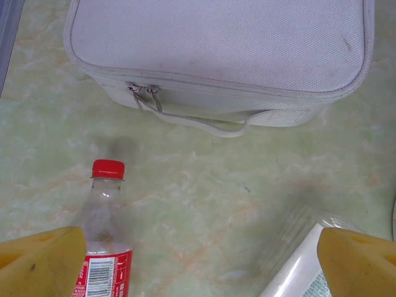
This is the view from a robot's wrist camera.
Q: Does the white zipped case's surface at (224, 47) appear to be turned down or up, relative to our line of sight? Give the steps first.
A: Normal (right, down, forward): x=-0.05, y=-0.19, z=-0.98
Result: Up
